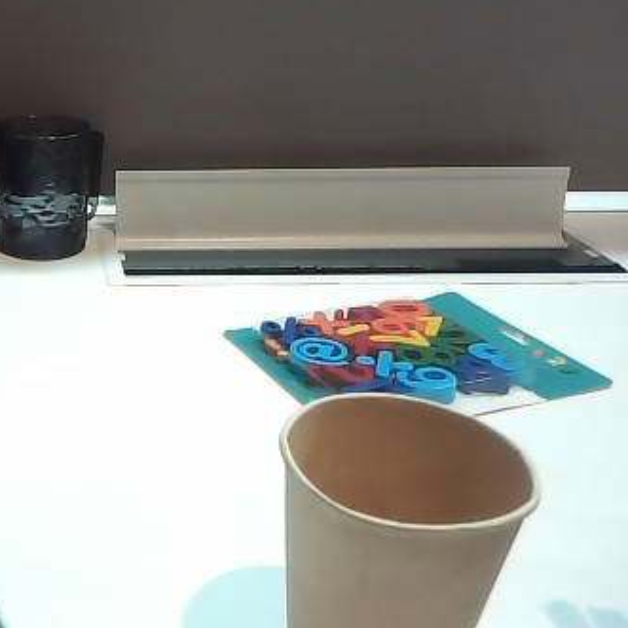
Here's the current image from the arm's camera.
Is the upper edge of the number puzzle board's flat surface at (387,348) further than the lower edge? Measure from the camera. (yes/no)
yes
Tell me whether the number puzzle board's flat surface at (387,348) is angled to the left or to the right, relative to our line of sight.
to the right
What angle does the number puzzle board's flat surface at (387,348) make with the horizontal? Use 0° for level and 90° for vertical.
0 degrees
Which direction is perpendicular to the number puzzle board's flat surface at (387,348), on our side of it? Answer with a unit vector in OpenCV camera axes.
[0.11, -0.90, -0.42]
